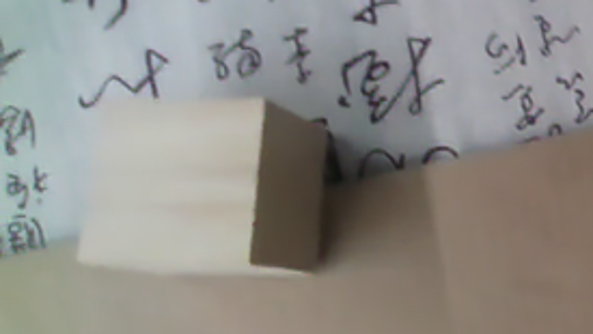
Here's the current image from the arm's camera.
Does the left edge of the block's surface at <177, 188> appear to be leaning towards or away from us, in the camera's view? away from us
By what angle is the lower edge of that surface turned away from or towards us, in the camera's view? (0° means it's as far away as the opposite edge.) 7 degrees towards us
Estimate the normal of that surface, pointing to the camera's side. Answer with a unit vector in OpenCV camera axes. (-0.38, -0.13, -0.91)
